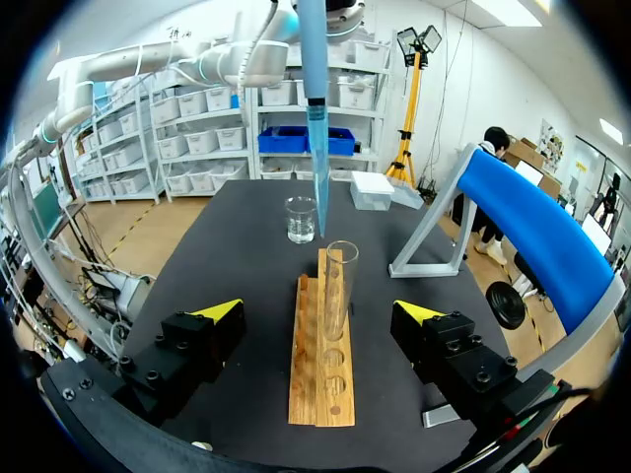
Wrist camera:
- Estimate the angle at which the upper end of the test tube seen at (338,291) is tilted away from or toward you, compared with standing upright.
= Away from me by 2 deg.
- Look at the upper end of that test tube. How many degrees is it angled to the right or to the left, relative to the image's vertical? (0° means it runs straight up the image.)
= To the right by 6 deg.
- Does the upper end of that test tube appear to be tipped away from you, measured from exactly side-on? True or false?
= False.
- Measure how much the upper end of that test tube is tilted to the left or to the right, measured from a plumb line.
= To the left by 3 deg.
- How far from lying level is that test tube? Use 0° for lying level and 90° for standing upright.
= 87 deg.
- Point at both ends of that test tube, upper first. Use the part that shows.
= (343,240) and (332,340)
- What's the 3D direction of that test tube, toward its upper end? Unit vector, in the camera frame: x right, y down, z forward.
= (-0.01, -0.80, -0.60)
